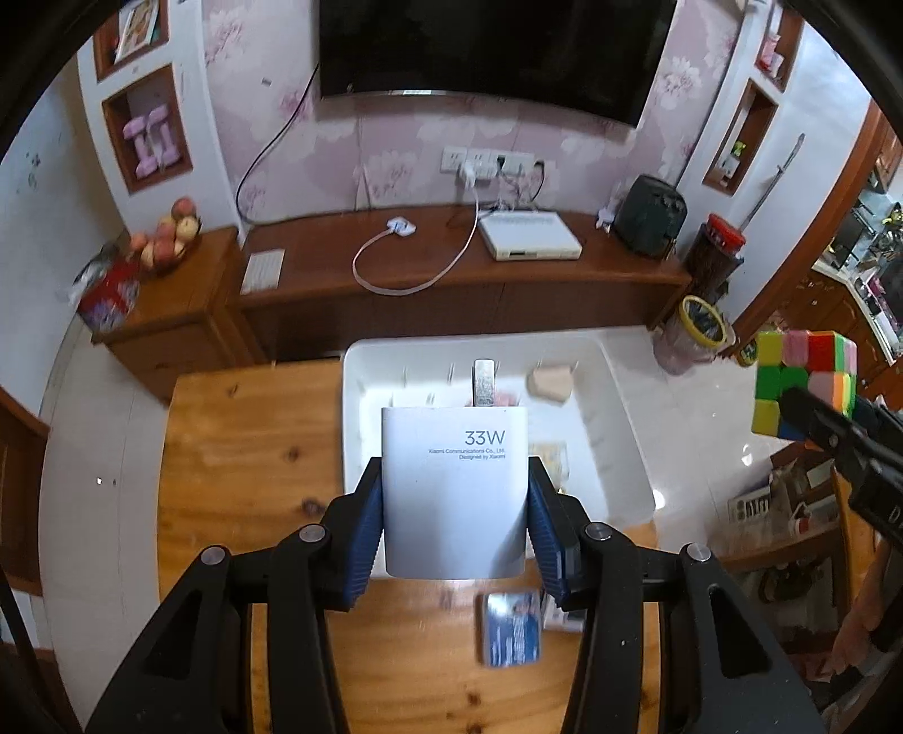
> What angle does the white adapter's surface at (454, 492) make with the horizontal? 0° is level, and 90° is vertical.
27°
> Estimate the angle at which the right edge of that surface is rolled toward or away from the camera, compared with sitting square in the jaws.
Toward by 1°
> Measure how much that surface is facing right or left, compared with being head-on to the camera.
0°
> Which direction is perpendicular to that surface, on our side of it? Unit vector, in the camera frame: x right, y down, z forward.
[-0.01, -0.12, -0.99]
